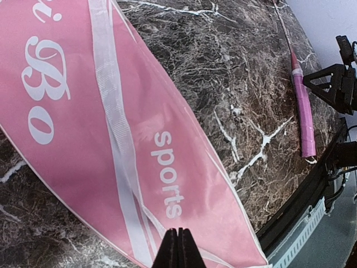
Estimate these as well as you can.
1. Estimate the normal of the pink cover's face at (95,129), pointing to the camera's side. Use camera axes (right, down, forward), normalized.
[0.39, -0.14, -0.91]
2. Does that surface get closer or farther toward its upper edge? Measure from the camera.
Farther.
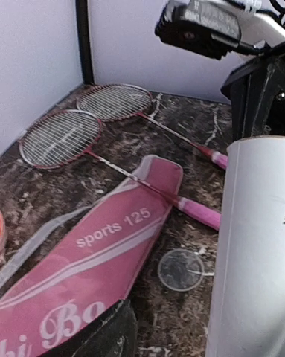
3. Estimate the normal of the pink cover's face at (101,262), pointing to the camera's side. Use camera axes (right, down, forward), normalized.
[-0.05, -0.68, -0.73]
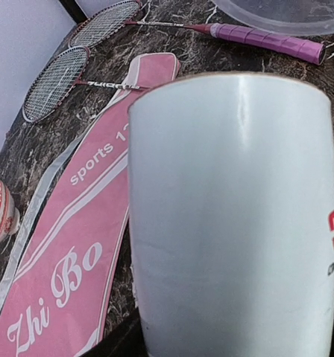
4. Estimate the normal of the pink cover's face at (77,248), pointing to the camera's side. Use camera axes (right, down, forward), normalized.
[-0.44, -0.36, -0.82]
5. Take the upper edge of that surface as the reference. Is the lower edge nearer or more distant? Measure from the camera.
Nearer.
